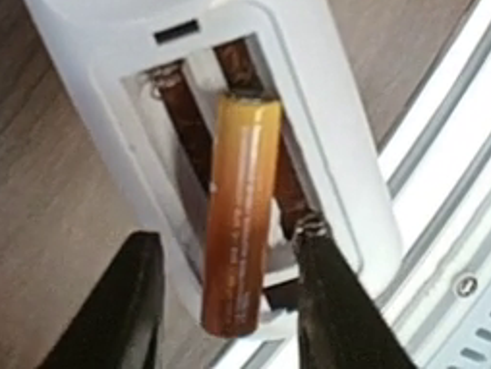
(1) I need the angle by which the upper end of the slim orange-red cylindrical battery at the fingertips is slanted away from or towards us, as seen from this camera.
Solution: 26 deg towards us
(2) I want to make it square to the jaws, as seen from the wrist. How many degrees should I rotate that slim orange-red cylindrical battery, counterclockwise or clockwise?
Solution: turn it 5 deg counterclockwise
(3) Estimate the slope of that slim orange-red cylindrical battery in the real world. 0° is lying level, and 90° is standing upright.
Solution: 1 deg
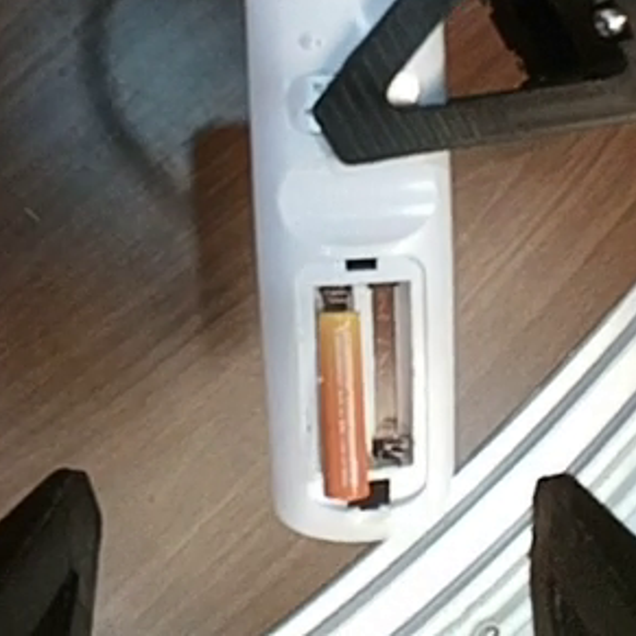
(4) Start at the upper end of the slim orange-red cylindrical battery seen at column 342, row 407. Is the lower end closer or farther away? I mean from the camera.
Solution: farther away
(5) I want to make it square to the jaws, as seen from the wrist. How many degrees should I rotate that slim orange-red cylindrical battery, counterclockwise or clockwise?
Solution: turn it 3 deg clockwise
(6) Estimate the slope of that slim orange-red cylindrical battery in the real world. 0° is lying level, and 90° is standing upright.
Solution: 1 deg
